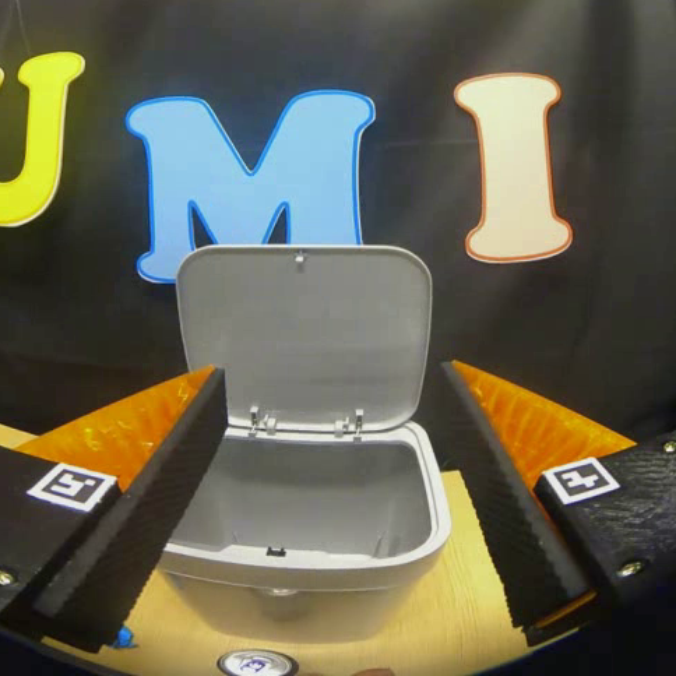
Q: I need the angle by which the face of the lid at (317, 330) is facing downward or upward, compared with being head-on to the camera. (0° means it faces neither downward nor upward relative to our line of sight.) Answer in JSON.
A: {"direction": "down", "degrees": 35}
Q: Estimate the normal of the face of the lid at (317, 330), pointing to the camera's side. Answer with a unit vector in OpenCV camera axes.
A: (0.03, 0.59, -0.81)
